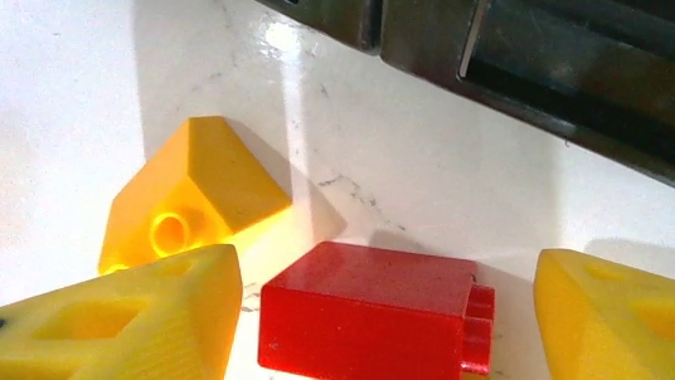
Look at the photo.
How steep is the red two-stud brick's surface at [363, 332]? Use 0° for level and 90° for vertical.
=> 4 degrees
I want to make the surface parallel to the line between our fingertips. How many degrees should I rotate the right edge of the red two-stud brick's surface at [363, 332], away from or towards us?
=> Turn it 15 degrees away from us
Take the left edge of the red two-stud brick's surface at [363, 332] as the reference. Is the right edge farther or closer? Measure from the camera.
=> Closer
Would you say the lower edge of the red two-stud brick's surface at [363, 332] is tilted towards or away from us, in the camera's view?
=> Away from us
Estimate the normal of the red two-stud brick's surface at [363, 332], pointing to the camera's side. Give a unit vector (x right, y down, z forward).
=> [-0.35, 0.13, -0.93]
